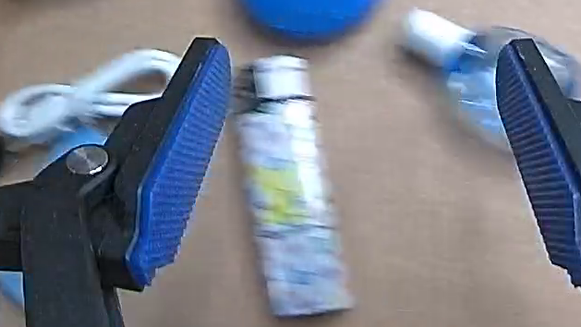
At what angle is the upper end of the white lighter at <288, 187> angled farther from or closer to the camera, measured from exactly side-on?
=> 4° farther
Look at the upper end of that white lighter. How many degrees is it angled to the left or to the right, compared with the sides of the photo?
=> 10° left
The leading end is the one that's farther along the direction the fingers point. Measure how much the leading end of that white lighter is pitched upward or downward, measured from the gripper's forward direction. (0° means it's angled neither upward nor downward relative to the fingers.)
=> 43° up
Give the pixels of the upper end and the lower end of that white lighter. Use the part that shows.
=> <268, 56> and <312, 316>
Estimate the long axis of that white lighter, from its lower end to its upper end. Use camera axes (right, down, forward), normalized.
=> (-0.14, -0.98, 0.11)
